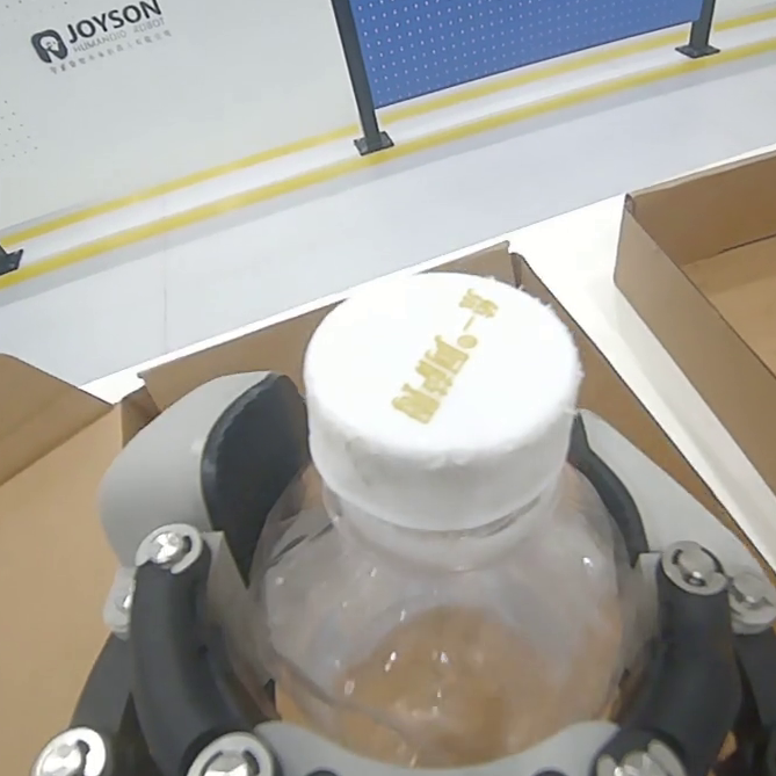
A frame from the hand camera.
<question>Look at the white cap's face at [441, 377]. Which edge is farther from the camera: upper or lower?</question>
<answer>The upper edge.</answer>
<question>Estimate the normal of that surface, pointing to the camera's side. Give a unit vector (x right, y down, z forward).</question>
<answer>[-0.07, -0.65, -0.76]</answer>
